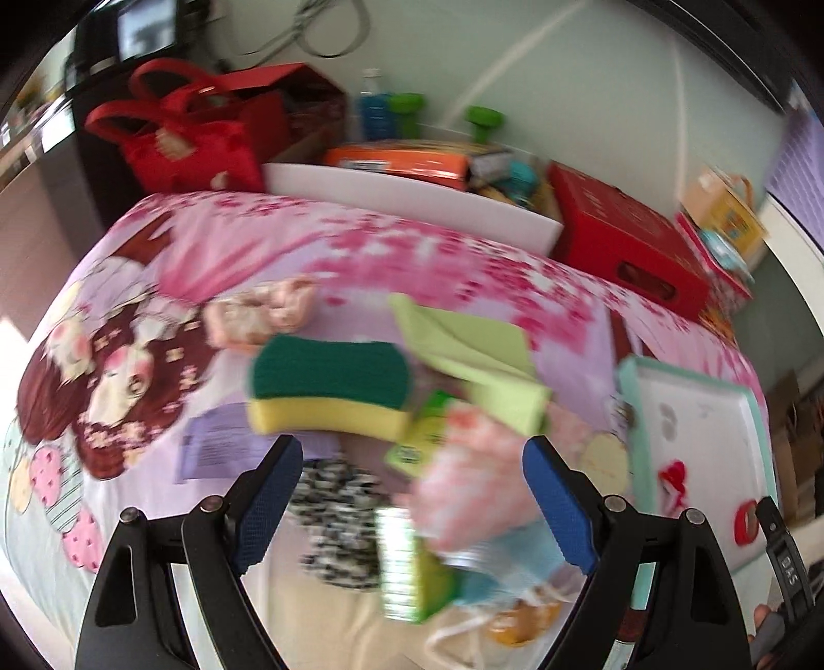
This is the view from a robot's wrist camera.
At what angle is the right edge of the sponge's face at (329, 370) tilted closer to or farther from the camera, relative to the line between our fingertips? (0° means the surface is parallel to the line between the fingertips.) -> farther by 8°
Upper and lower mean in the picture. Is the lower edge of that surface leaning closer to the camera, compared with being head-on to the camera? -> yes
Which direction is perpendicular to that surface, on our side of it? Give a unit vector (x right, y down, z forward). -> x=0.16, y=-0.90, z=-0.42
